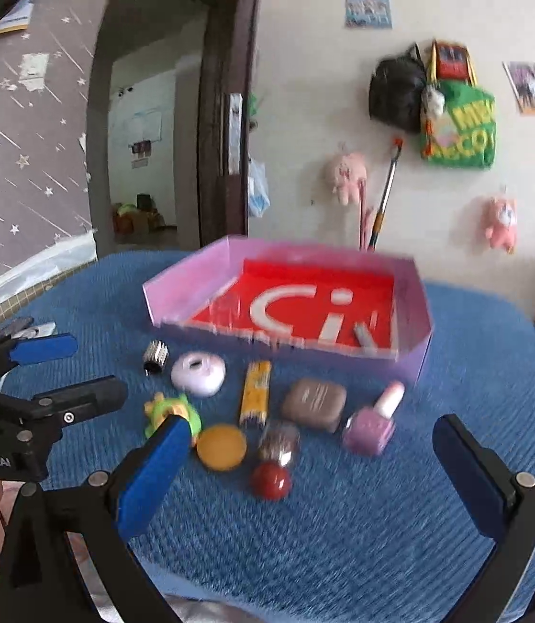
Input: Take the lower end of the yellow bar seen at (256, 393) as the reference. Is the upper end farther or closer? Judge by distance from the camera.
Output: farther
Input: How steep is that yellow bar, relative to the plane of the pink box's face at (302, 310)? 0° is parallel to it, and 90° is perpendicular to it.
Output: 1°
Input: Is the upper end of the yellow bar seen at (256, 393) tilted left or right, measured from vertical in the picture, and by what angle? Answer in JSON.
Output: {"direction": "right", "degrees": 5}
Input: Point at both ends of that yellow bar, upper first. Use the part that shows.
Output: (259, 360) and (253, 426)
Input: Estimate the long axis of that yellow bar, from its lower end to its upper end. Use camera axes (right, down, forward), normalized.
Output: (0.05, -0.49, 0.87)
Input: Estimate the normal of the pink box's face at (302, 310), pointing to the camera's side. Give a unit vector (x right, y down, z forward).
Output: (-0.05, -0.86, -0.50)
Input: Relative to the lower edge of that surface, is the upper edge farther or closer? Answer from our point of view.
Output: farther
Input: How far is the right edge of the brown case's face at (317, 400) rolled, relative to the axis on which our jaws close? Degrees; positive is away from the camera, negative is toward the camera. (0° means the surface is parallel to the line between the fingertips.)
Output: 2
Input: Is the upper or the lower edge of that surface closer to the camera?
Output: lower
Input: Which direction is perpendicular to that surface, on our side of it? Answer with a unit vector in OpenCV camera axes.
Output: (-0.04, -0.86, -0.51)
